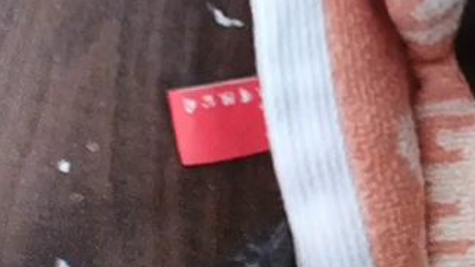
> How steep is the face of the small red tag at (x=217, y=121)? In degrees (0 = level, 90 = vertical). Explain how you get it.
Normal (right, down, forward): [0.03, 0.05, -1.00]
Up: [0.07, 0.03, -1.00]
Result: 2 deg
